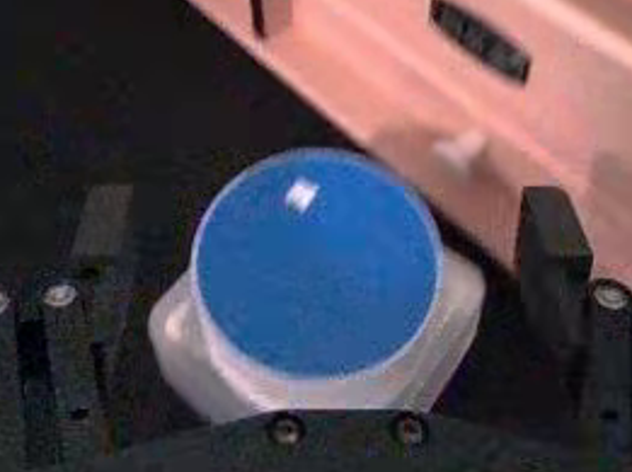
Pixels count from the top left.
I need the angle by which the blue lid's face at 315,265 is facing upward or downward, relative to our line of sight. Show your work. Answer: Normal (right, down, forward): [-0.05, -0.49, -0.87]
Result: Up by 28°
